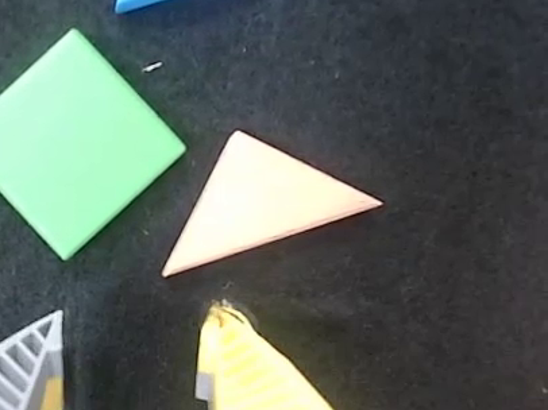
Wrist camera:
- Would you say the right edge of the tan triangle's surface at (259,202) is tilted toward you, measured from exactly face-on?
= no
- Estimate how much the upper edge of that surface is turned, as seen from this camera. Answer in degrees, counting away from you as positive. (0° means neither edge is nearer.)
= 1
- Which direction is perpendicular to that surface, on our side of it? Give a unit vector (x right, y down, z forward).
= x=0.27, y=-0.02, z=-0.96
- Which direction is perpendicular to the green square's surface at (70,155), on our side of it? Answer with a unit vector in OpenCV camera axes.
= x=0.25, y=0.00, z=-0.97
